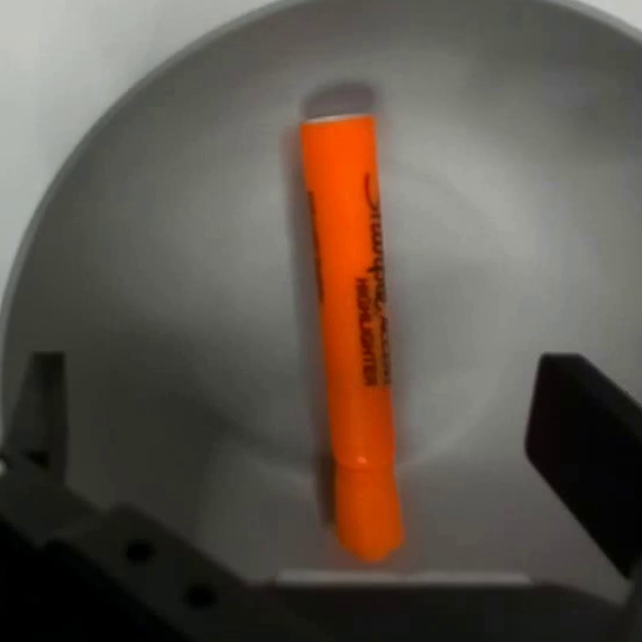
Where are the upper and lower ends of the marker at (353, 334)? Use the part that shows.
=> (334, 115) and (373, 561)
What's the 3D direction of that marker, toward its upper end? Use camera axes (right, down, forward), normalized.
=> x=-0.08, y=-0.95, z=-0.31
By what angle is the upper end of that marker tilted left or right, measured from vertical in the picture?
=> 5 degrees left
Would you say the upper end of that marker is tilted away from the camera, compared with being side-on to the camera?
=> no
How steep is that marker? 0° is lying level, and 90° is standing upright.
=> 3 degrees
